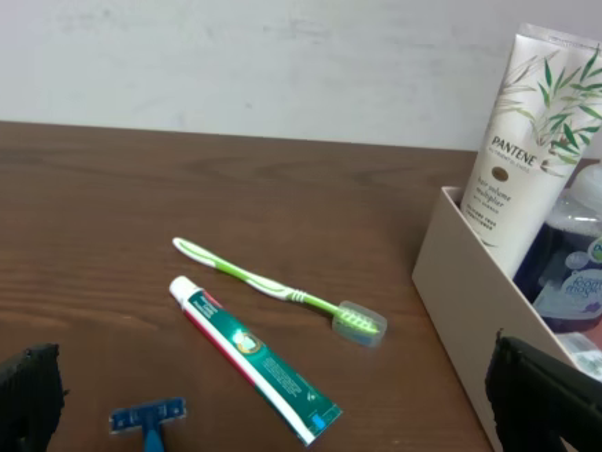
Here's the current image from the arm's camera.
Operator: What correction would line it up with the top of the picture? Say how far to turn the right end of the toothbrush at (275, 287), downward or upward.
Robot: turn it 23 deg upward
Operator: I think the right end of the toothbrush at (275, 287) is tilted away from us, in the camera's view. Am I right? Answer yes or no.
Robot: no
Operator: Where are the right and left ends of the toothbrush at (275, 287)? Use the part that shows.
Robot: (384, 332) and (171, 244)
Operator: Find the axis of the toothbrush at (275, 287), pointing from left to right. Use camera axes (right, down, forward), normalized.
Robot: [0.89, 0.31, -0.33]
